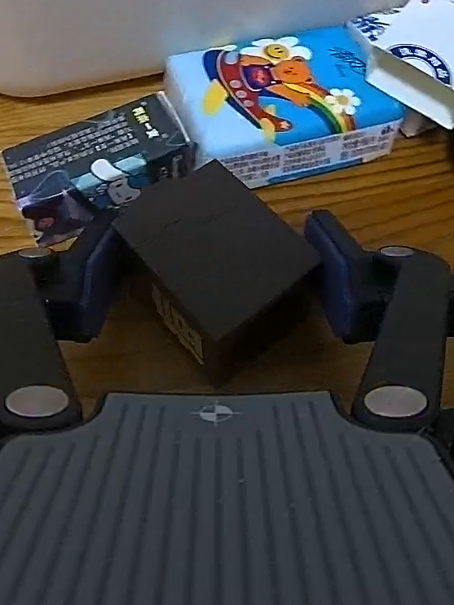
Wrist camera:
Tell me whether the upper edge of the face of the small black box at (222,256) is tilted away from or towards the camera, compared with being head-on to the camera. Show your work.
Normal (right, down, forward): [-0.01, -0.43, -0.90]
Result: Away from the camera.
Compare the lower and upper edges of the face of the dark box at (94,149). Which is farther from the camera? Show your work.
Normal (right, down, forward): [0.04, -0.43, -0.90]
Result: The upper edge.
